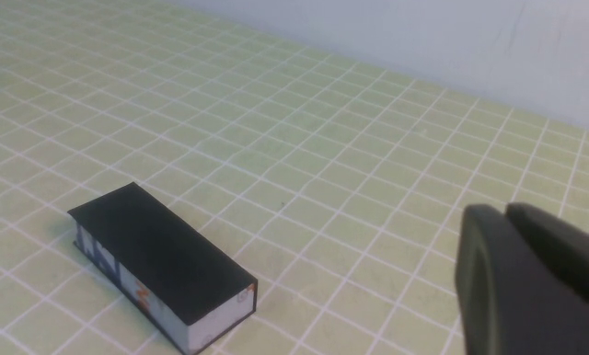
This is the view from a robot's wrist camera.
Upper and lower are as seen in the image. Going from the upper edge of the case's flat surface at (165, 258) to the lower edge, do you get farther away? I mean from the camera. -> No.
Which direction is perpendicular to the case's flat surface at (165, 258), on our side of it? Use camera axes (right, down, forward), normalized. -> [0.04, -0.82, -0.58]
